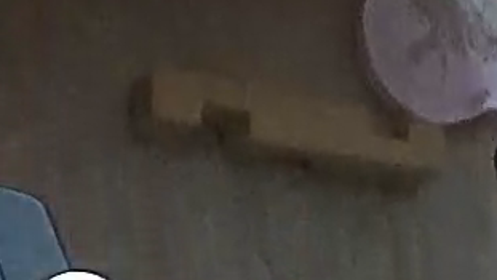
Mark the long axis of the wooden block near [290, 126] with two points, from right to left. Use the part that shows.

[445, 158] and [134, 90]

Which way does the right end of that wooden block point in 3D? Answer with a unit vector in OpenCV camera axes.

(0.85, 0.20, 0.48)

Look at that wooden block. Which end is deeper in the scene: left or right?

Right

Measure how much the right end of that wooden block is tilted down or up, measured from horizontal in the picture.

Down by 12 degrees

